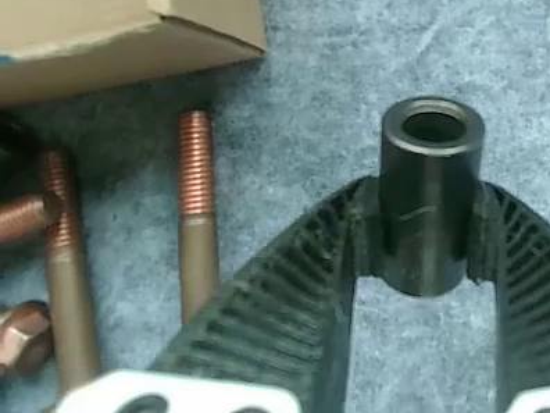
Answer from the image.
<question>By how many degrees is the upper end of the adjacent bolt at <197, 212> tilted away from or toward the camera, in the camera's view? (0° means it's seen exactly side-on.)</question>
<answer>away by 1 deg</answer>
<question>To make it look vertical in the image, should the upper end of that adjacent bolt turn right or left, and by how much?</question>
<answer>turn it right by 2 deg</answer>
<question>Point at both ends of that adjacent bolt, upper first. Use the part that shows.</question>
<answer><193, 110> and <200, 320></answer>
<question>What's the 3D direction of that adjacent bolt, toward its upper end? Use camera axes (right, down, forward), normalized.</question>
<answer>(-0.09, -1.00, 0.01)</answer>
